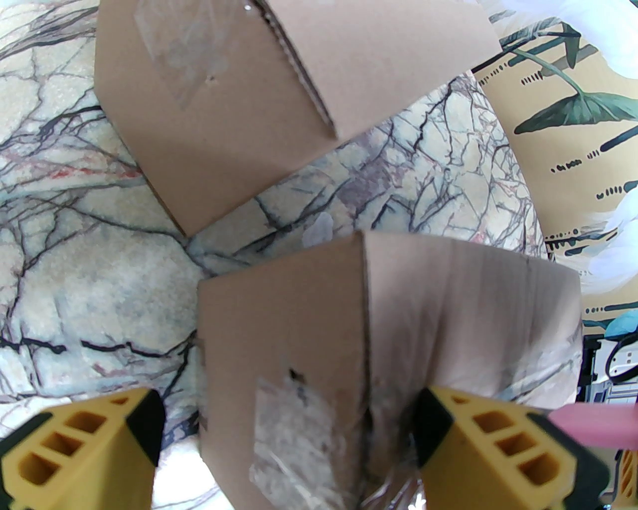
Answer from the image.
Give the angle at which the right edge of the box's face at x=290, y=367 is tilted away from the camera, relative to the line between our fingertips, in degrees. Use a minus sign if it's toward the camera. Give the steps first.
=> Normal (right, down, forward): [-0.80, -0.02, -0.61]
Line between the fingertips: [0.99, 0.00, 0.14]
Result: -60
